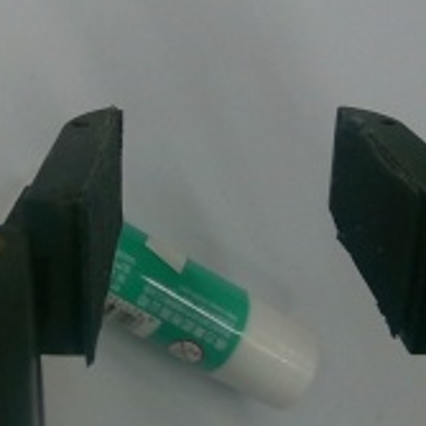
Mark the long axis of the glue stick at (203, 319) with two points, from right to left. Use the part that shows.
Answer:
(311, 379) and (103, 264)
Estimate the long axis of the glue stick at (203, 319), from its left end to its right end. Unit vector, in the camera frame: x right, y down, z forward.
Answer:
(0.81, 0.48, 0.33)
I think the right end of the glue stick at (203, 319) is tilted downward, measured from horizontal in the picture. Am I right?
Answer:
yes
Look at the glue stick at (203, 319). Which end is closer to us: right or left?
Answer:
the left end
